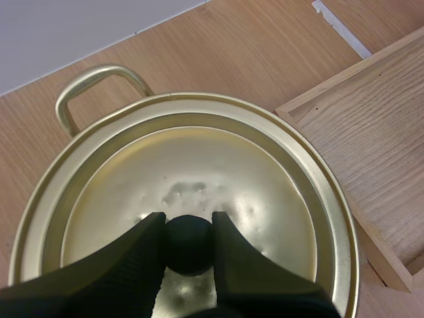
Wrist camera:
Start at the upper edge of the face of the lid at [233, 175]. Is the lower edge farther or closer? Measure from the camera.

closer

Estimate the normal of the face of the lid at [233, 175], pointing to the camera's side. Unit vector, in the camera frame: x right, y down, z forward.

[0.06, -0.34, -0.94]

